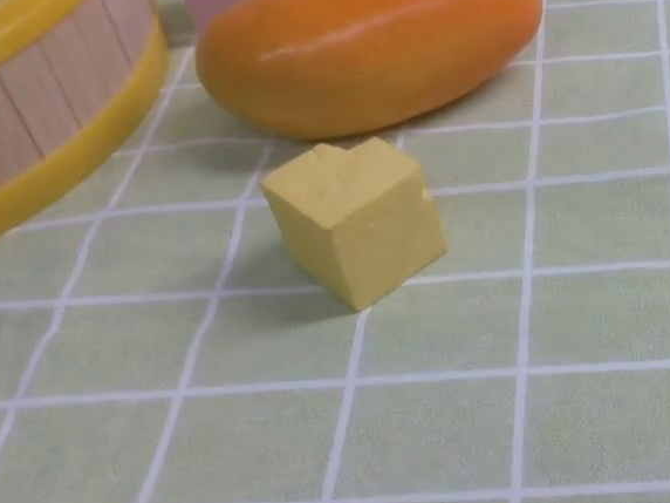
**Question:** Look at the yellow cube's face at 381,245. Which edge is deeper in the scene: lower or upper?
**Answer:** Lower.

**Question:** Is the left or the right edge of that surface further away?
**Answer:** Right.

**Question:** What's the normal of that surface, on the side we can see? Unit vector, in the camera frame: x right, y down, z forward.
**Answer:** (0.53, 0.40, -0.75)

